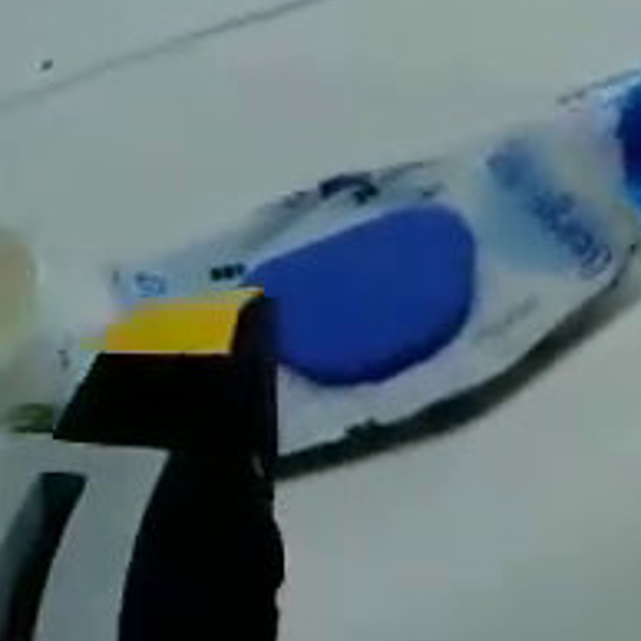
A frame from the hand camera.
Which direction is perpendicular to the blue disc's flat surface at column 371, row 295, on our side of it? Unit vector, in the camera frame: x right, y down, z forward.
[-0.22, -0.55, -0.80]

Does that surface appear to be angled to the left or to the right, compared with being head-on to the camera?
To the left

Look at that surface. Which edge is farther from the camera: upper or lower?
The upper edge

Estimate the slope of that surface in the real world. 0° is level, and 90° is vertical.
2 degrees

